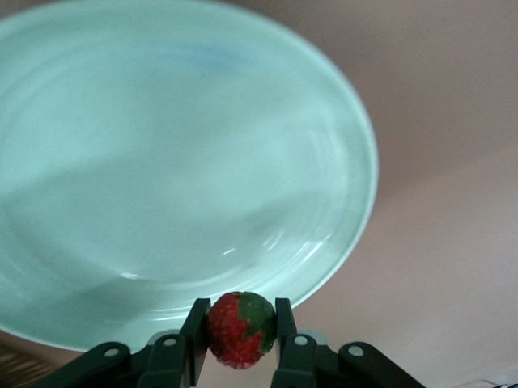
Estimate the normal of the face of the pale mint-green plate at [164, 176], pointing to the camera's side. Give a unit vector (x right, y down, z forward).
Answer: [0.24, 0.57, -0.78]
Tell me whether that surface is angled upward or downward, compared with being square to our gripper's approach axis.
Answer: Down.
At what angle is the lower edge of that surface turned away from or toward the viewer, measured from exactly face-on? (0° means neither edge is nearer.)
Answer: Away by 32 degrees.
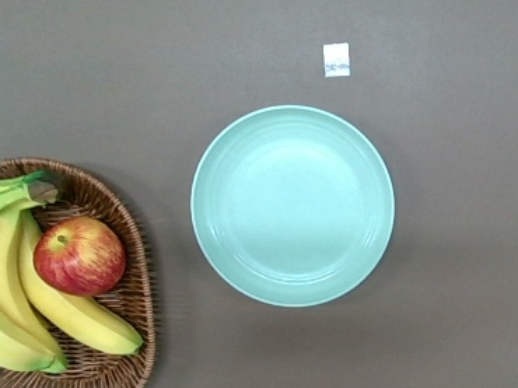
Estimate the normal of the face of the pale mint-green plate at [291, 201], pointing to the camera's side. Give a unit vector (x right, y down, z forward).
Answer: [-0.14, 0.10, -0.99]
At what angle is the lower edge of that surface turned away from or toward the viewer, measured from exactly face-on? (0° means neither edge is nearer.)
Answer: Away by 6 degrees.
